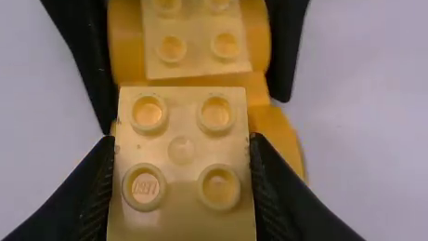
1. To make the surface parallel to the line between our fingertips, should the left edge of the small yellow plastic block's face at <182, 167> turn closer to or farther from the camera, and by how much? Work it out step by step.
Normal (right, down, forward): x=0.07, y=-0.21, z=-0.98
Line between the fingertips: x=1.00, y=-0.02, z=0.08
Result: 0°
